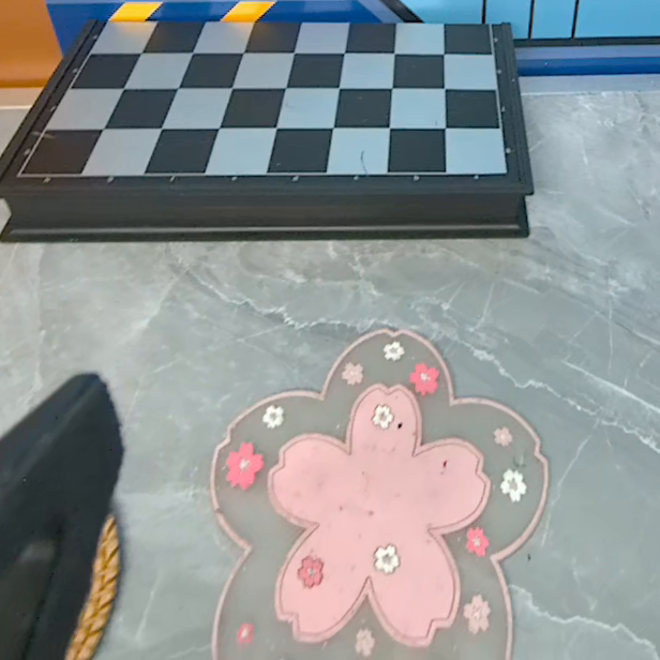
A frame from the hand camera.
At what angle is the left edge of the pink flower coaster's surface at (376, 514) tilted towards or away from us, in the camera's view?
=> away by 4°
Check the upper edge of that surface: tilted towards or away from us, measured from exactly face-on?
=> away
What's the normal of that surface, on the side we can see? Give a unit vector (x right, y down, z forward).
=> x=-0.10, y=-0.53, z=-0.84
